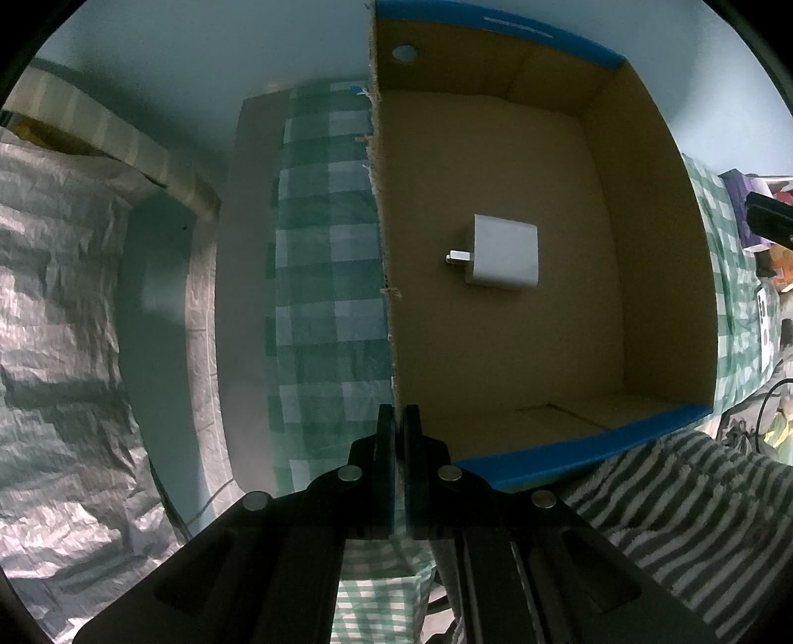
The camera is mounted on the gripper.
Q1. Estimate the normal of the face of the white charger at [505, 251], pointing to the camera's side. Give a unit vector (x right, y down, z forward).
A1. [0.01, -0.05, -1.00]

